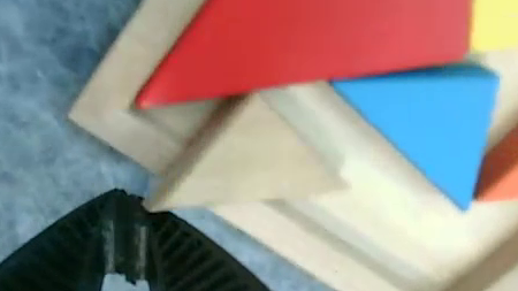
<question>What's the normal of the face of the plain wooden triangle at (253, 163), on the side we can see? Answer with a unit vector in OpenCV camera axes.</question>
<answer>x=0.32, y=0.45, z=-0.83</answer>
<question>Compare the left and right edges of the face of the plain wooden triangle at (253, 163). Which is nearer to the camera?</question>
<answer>The left edge.</answer>
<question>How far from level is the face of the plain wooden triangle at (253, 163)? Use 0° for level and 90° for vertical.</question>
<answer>11 degrees.</answer>
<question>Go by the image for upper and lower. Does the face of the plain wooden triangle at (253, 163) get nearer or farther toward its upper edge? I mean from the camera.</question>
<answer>Nearer.</answer>
